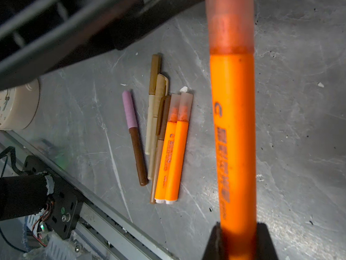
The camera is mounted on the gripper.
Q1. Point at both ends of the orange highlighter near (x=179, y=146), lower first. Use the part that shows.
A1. (x=170, y=204) and (x=187, y=92)

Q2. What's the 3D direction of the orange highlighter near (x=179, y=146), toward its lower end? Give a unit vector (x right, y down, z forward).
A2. (-0.15, 0.99, 0.01)

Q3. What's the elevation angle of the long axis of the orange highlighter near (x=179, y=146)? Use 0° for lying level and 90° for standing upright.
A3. 0°.

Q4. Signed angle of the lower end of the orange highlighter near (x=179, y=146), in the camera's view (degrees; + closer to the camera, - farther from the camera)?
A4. -5

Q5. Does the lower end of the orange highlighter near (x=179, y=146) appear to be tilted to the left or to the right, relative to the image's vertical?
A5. To the left.

